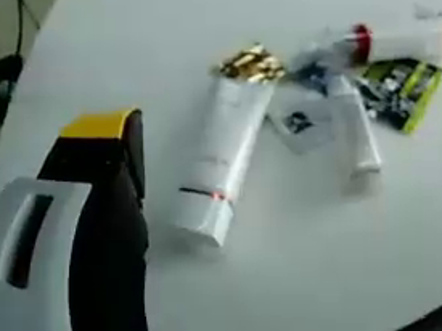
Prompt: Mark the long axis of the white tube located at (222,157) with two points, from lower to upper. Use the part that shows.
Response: (195,238) and (251,74)

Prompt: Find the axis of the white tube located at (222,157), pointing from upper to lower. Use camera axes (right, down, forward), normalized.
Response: (-0.26, 0.74, -0.61)

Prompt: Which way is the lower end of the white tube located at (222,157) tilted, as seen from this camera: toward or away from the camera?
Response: toward the camera

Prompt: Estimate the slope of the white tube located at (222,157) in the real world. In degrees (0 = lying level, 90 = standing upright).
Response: 7 degrees

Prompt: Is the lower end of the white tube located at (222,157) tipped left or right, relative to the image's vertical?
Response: left

